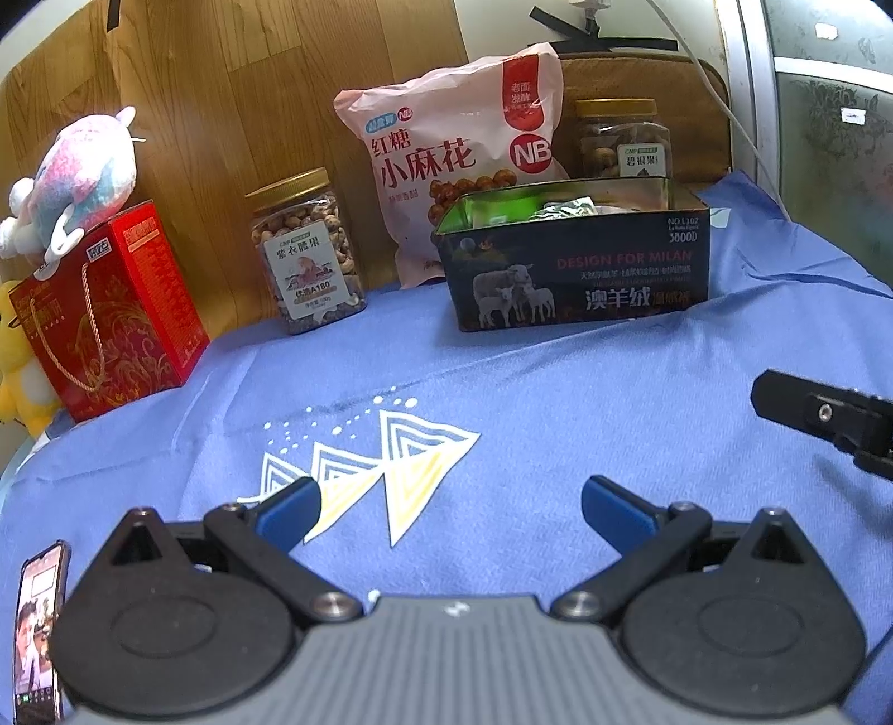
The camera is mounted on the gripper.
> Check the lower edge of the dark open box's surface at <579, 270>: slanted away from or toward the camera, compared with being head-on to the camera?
Away from the camera
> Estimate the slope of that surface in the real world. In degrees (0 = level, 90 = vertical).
88 degrees
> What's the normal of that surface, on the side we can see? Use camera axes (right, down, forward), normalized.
x=-0.19, y=0.59, z=-0.79
